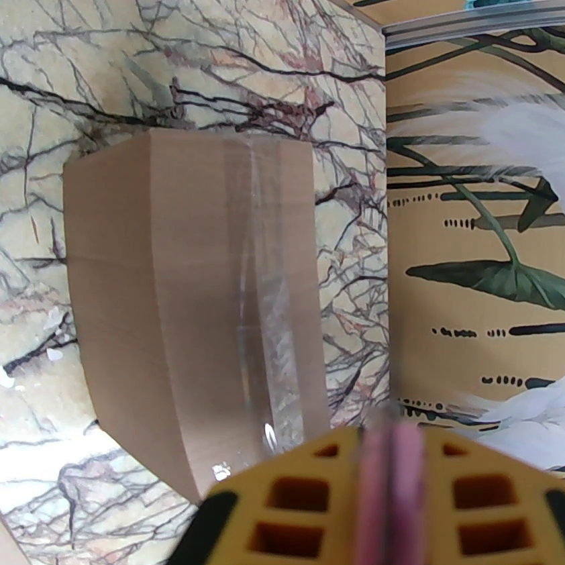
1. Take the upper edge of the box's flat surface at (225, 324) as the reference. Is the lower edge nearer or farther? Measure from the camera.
farther
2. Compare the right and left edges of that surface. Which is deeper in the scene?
right
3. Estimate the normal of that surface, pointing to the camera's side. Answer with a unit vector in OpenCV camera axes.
x=0.66, y=0.08, z=-0.74
